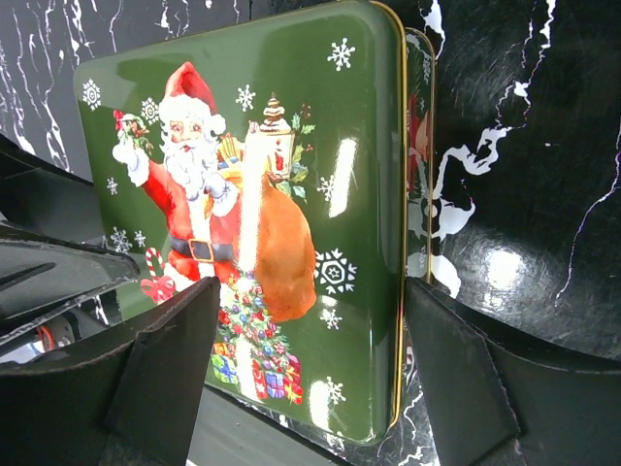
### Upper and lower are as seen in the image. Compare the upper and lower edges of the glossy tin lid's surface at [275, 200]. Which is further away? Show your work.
Normal (right, down, forward): (-0.51, 0.26, -0.82)
Result: Lower

